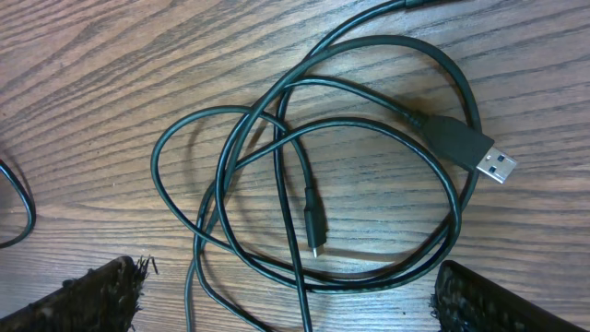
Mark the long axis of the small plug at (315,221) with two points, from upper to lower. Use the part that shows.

(311,187) and (319,256)

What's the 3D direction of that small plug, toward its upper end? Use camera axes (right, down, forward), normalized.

x=-0.12, y=-0.98, z=-0.15

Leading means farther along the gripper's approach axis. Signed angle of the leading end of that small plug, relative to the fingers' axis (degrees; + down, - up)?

-74

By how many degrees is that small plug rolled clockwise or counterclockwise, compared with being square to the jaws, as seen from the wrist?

counterclockwise by 7°

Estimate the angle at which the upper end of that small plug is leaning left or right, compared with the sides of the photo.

left by 6°

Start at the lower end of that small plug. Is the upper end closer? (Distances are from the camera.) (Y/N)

Y

